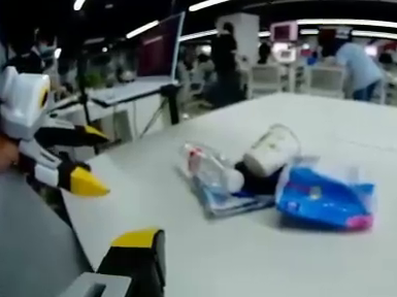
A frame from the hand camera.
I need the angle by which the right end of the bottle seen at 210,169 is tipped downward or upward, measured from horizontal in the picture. down by 38°
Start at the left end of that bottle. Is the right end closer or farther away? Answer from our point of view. closer
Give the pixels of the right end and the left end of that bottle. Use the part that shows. 239,191 and 182,146
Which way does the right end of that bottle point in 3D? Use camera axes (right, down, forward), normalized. [0.56, 0.42, -0.72]
